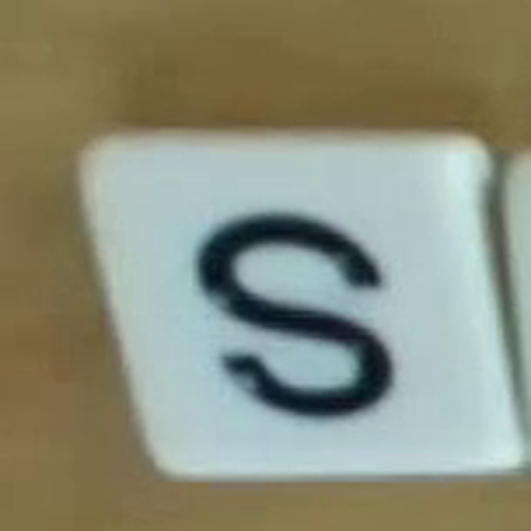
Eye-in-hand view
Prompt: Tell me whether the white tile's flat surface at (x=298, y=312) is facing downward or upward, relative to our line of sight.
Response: Downward

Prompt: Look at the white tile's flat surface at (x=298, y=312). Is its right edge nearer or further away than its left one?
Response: Nearer

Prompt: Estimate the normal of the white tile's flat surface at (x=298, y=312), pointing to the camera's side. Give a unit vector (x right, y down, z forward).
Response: (-0.42, 0.27, -0.86)

